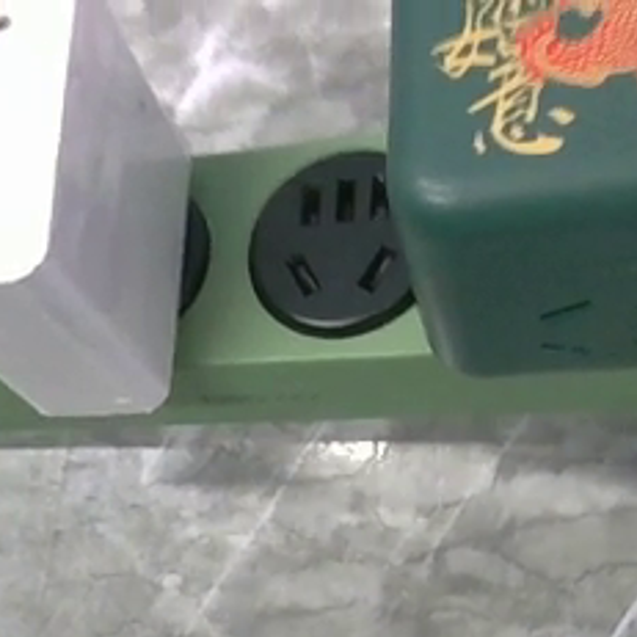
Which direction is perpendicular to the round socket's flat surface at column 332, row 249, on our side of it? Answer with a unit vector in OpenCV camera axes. [-0.25, -0.40, -0.88]
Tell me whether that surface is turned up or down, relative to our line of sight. Up
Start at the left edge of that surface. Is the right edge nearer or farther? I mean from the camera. Nearer
